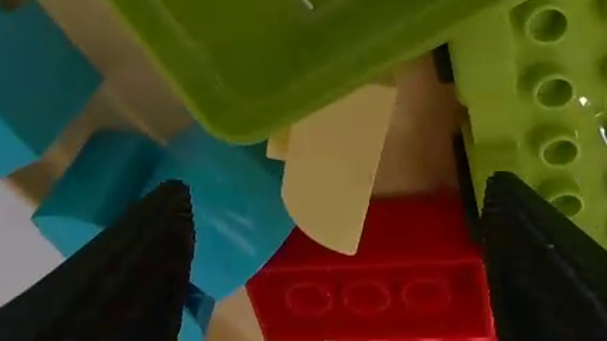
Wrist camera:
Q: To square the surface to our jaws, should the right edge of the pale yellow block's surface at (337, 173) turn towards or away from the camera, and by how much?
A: turn it away from the camera by 3°
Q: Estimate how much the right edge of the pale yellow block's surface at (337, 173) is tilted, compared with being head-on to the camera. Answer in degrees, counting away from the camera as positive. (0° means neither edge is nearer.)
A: -3
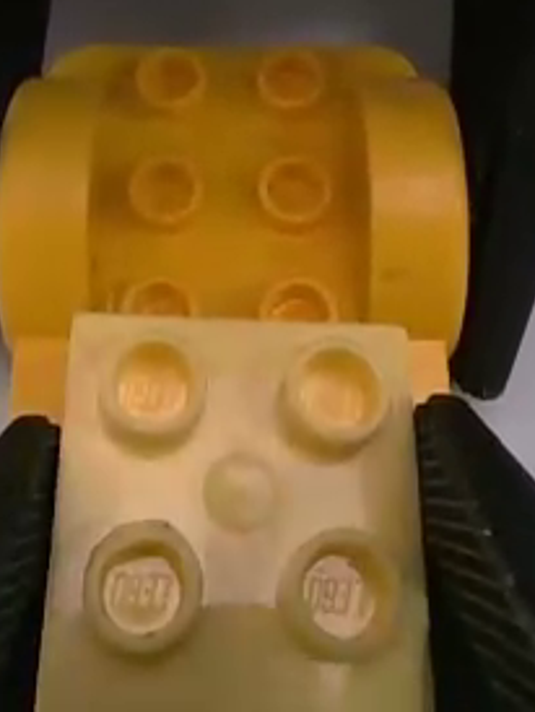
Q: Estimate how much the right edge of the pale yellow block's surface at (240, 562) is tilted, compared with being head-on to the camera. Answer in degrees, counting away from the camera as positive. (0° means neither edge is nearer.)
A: 2
